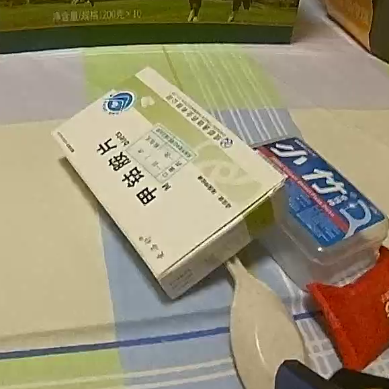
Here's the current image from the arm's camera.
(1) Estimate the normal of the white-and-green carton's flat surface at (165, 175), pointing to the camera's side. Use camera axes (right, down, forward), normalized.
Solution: [-0.24, -0.55, -0.80]
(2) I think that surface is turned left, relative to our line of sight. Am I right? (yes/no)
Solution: Yes.
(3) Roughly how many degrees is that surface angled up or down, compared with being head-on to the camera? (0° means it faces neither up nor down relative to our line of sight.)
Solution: 37 degrees up.
